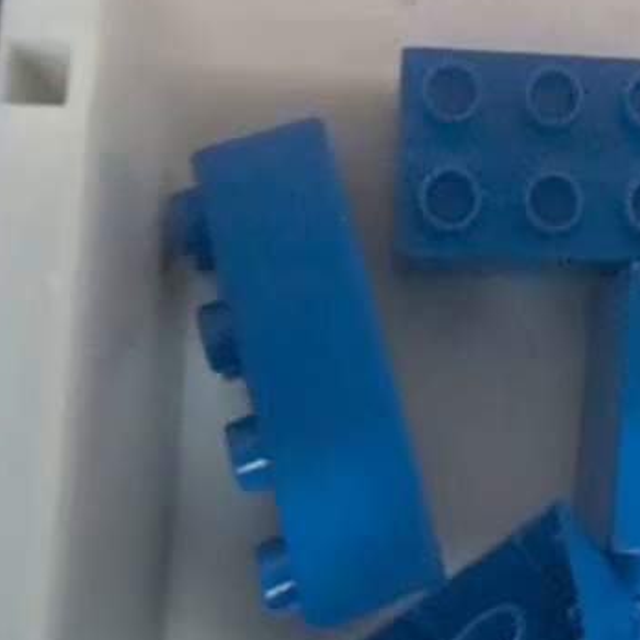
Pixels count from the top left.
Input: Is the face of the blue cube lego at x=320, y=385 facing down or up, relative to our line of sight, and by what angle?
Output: up by 3°
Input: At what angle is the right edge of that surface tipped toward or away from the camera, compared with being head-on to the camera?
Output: toward the camera by 6°
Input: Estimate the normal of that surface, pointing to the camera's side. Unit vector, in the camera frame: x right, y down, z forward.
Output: (-0.10, -0.10, -0.99)
